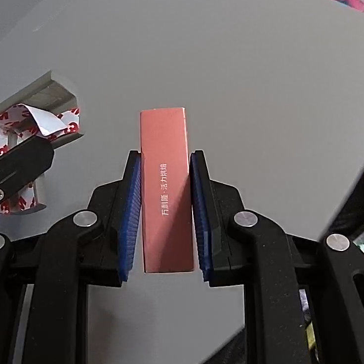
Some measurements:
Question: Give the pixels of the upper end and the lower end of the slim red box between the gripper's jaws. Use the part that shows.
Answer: 160,108 and 170,272

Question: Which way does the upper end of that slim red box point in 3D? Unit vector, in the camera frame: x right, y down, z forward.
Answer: (-0.07, -0.99, 0.15)

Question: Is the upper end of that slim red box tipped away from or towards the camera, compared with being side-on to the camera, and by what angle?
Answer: 8° away from the camera

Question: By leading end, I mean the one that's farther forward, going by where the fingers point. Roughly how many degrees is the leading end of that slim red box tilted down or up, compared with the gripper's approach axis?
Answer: 48° up

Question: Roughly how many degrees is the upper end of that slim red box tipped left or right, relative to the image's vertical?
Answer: 3° left

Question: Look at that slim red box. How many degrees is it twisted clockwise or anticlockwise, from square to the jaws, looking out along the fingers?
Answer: 4° anticlockwise

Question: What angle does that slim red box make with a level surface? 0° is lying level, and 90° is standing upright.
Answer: 8°

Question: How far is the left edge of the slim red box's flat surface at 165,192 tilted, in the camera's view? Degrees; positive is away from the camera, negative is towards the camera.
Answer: 4

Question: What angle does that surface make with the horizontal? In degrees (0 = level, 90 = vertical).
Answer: 17°

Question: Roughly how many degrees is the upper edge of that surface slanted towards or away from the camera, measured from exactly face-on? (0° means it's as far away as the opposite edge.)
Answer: 7° away from the camera

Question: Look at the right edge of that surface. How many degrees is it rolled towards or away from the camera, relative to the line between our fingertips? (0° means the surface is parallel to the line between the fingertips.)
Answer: 3° towards the camera

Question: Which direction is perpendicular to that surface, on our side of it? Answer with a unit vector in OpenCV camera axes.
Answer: (-0.01, -0.16, -0.99)

